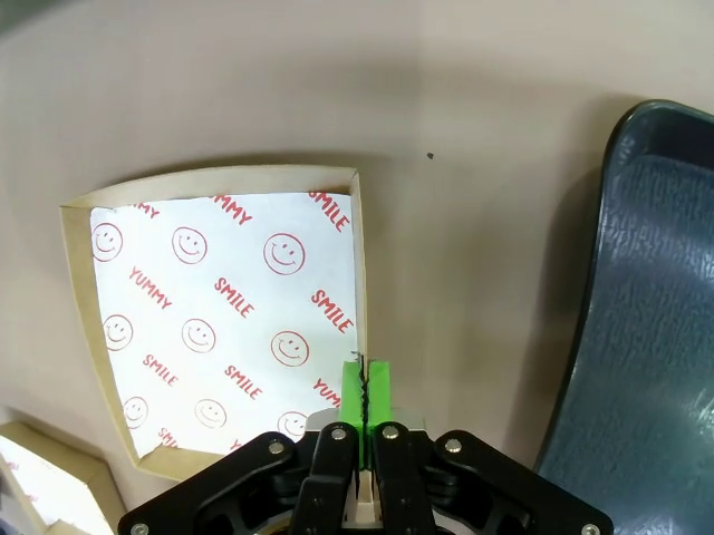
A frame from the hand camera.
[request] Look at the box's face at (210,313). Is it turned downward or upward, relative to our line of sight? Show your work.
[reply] Normal (right, down, forward): (-0.10, 0.26, -0.96)
Result: Down.
